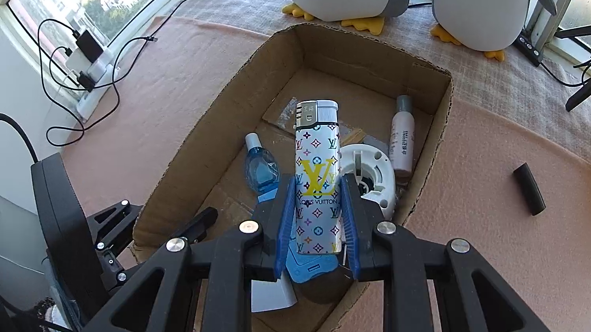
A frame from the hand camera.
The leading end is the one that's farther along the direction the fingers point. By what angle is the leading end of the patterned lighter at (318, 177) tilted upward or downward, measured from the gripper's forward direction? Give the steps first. Ends: upper (314, 100); lower (322, 254)
Axis, lower to upper (right, down, forward): x=-0.03, y=-0.99, z=0.16
Fingers: x=0.08, y=-0.44, z=0.89
Result: 55 deg upward
